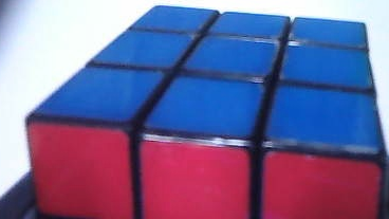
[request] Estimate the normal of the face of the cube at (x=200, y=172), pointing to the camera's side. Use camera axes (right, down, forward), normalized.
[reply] x=-0.28, y=0.49, z=-0.83
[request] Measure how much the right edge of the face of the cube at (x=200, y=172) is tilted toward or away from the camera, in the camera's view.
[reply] toward by 19 degrees
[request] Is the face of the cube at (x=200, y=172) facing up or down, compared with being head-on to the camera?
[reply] down
